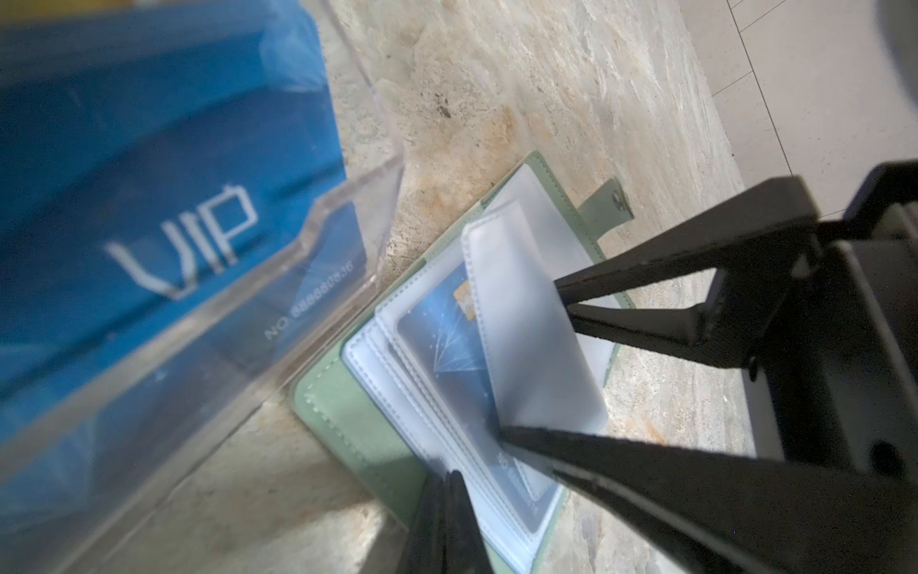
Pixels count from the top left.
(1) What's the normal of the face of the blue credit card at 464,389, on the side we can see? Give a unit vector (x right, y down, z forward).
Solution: (0.54, -0.19, -0.82)
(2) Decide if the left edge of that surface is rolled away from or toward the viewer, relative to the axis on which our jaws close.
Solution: Toward the viewer
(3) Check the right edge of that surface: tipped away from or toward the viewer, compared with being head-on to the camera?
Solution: Away from the viewer
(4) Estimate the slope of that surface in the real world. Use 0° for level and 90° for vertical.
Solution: 7 degrees
